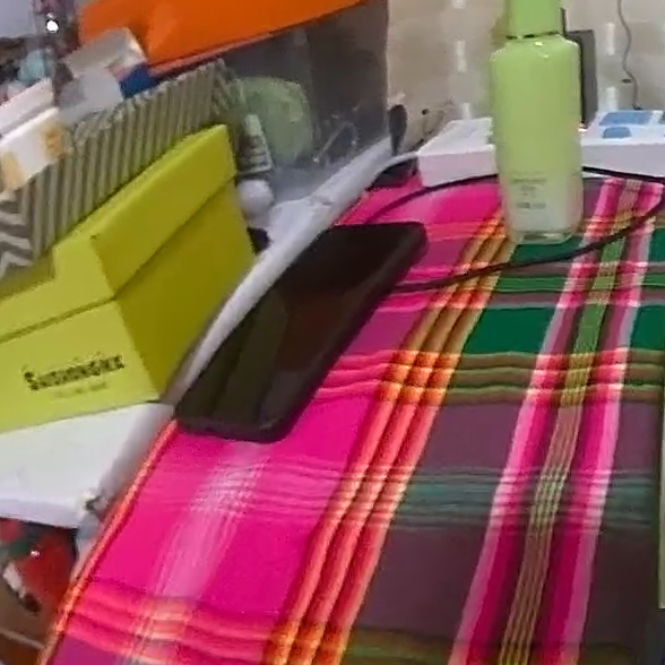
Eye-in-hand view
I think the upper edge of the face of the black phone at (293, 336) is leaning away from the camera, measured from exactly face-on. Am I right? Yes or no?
Yes

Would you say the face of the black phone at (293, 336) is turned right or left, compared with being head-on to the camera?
Left

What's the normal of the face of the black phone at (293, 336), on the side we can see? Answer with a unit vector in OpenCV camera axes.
(-0.35, -0.78, -0.51)

